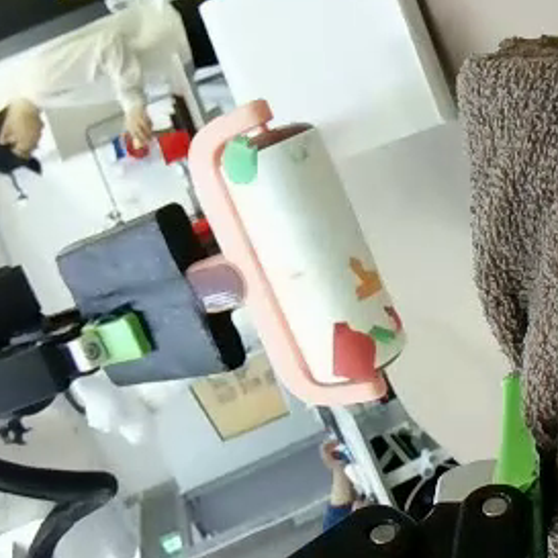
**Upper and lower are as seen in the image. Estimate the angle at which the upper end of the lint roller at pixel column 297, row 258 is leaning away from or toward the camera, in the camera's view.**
5° toward

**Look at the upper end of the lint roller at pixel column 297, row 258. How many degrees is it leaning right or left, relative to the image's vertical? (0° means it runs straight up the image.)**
26° left

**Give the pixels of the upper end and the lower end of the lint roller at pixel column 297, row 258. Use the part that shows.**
column 228, row 112 and column 369, row 401

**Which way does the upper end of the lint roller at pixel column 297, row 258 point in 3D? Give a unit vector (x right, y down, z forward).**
x=-0.44, y=-0.89, z=-0.09

